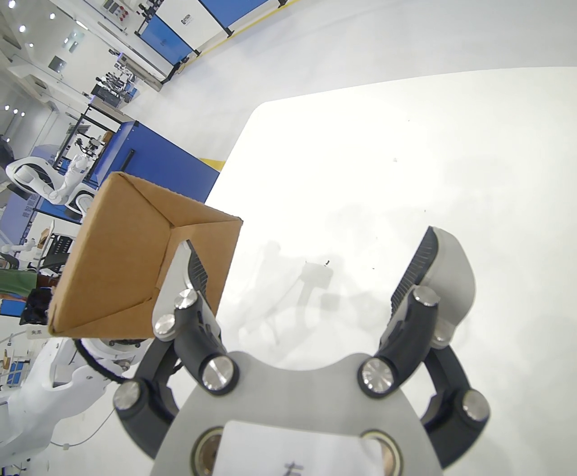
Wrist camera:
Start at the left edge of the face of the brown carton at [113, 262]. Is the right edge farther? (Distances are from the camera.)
yes
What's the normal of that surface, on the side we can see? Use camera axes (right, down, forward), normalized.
(0.90, 0.01, -0.44)
